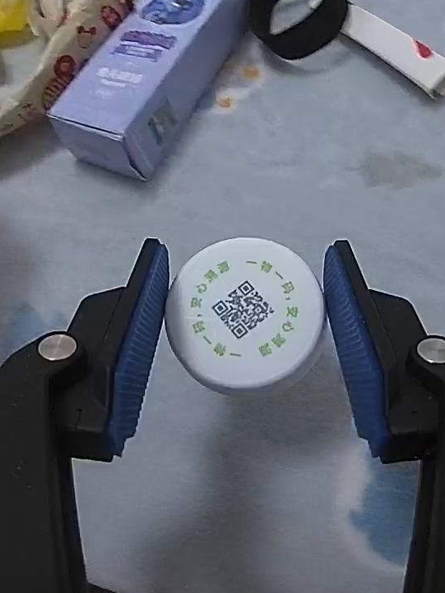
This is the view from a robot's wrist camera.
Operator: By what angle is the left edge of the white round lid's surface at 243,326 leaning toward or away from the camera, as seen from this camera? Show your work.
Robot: Normal (right, down, forward): x=-0.29, y=-0.17, z=-0.94
Result: 15 degrees away from the camera
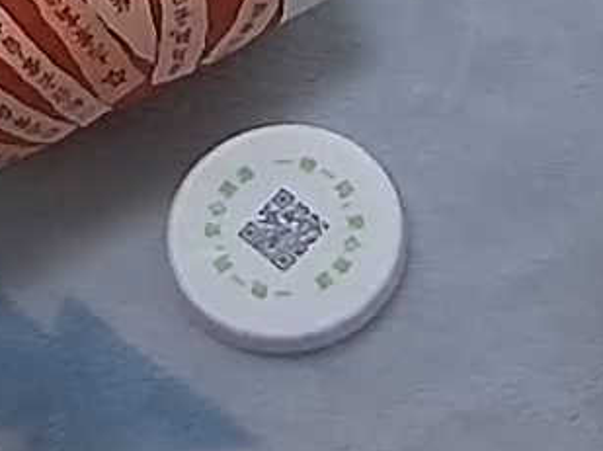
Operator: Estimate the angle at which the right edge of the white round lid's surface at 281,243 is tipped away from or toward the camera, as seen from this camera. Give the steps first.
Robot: Normal (right, down, forward): x=-0.06, y=-0.18, z=-0.98
Result: 4 degrees toward the camera
